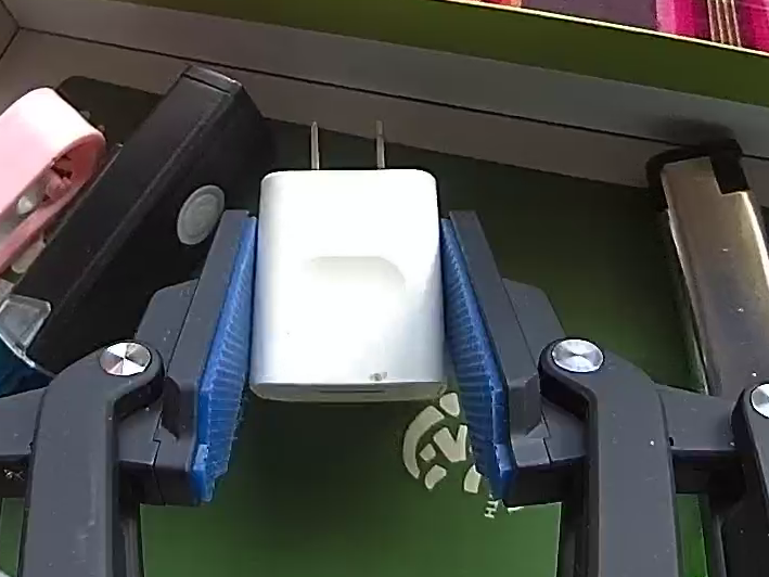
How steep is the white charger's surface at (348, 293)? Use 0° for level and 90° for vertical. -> 6 degrees.
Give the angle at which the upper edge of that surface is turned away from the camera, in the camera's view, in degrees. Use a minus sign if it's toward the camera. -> 13
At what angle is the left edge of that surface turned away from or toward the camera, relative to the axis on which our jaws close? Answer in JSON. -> {"direction": "away", "degrees": 2}
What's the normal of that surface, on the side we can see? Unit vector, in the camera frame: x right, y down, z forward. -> [0.02, -0.23, -0.97]
